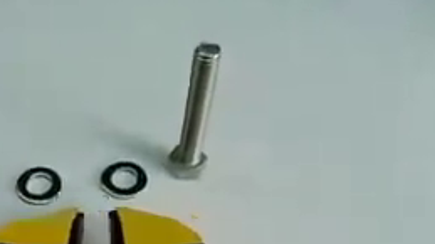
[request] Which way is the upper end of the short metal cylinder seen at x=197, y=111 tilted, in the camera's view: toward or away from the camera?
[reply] toward the camera
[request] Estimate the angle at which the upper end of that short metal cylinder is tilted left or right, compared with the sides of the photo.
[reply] 11° right
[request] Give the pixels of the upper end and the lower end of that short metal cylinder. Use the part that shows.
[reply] x=208, y=43 and x=182, y=177
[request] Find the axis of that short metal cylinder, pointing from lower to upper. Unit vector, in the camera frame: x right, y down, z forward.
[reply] [0.18, -0.73, -0.67]
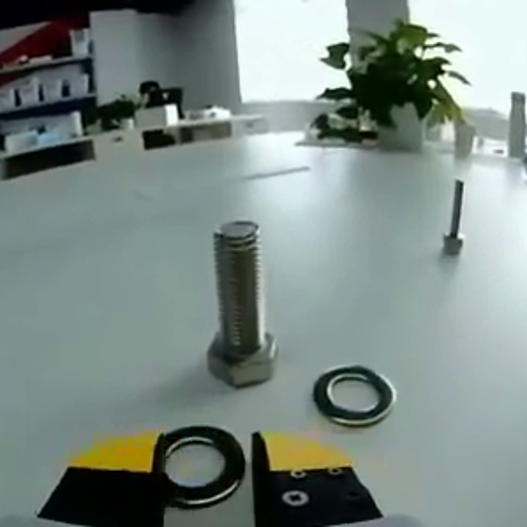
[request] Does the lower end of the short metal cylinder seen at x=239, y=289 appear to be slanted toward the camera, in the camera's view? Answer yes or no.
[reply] no
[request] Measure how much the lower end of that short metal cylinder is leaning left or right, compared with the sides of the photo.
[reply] 5° right
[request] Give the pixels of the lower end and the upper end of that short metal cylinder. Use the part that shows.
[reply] x=245, y=355 and x=233, y=222
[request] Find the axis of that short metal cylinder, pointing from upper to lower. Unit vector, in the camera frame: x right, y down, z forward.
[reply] [0.06, 0.91, 0.40]
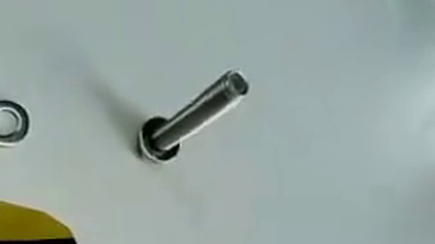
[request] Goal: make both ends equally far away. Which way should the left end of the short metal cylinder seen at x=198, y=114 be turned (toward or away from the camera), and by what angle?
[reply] turn it 51° toward the camera
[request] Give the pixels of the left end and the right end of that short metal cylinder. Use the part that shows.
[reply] x=150, y=148 and x=244, y=78
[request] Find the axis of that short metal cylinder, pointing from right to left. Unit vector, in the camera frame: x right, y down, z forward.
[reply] [-0.58, 0.34, 0.74]
